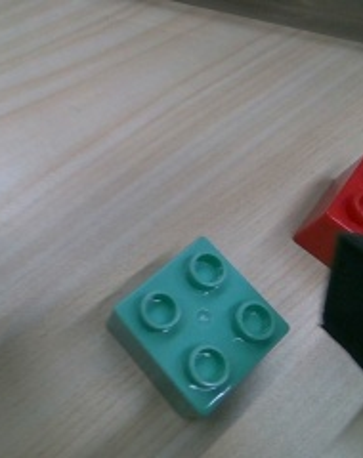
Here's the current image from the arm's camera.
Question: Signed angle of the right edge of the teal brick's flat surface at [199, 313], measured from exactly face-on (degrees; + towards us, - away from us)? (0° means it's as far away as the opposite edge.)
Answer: -19

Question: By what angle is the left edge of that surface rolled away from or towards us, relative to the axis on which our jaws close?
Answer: towards us by 7°

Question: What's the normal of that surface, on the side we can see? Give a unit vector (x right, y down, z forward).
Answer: x=0.28, y=-0.37, z=-0.89

